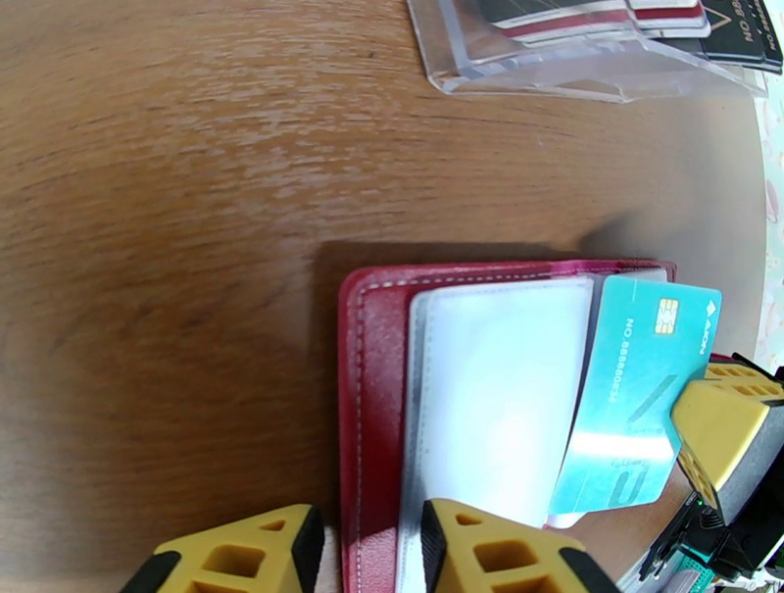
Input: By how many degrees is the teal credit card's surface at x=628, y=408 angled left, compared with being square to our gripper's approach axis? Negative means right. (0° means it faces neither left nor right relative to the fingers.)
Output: 5
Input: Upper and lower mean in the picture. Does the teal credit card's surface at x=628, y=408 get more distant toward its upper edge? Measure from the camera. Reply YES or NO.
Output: NO
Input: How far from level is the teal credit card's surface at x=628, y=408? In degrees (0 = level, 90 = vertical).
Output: 31 degrees
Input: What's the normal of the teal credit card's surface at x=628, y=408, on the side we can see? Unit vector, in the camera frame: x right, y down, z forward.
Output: x=-0.04, y=0.19, z=-0.98
